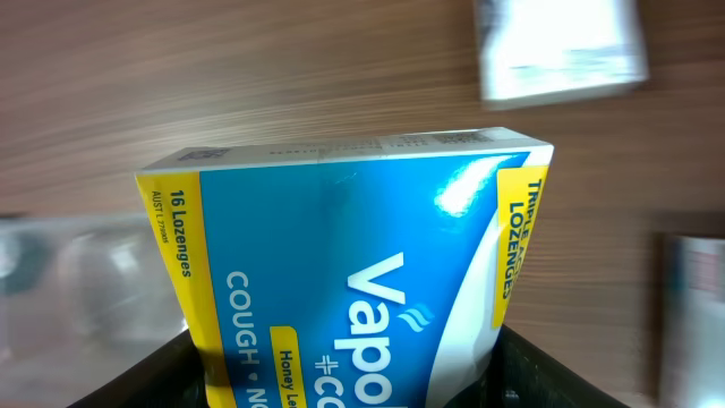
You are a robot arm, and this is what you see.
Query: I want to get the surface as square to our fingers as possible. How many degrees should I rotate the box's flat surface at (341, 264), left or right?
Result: Turn it left by 1 degree.
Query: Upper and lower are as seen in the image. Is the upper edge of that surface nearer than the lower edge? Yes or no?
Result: Yes.
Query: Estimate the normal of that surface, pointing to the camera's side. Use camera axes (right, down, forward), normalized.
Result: [0.03, 0.27, -0.96]
